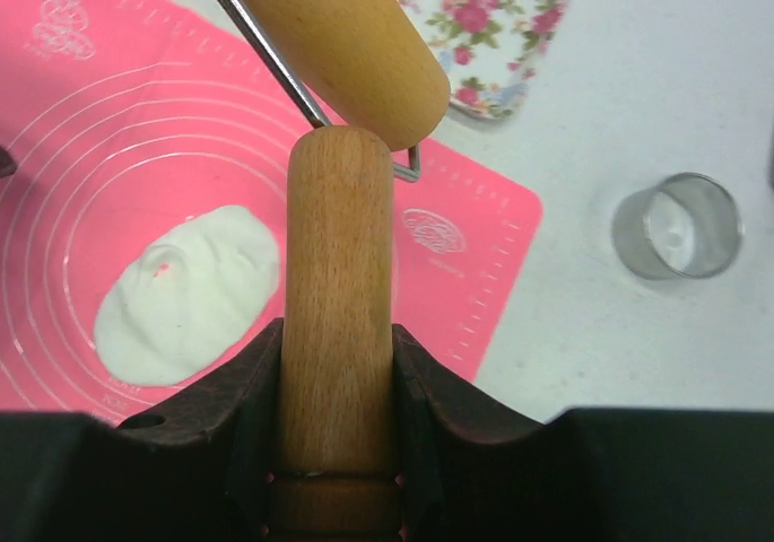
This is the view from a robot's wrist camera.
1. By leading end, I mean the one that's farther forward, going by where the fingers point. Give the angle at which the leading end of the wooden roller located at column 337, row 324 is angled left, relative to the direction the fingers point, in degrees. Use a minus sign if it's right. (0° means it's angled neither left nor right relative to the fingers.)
-1
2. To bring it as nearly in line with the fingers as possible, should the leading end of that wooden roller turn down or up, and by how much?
Turn it 19° down.
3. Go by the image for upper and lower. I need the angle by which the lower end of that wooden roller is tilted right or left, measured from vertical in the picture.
1° left.
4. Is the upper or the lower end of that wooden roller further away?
The upper end.
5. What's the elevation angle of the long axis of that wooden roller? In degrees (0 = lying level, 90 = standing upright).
15°.
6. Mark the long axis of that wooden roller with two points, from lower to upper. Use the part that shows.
column 333, row 539 and column 341, row 126
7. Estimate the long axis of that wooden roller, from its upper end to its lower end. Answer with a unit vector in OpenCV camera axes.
x=0.02, y=0.93, z=-0.36
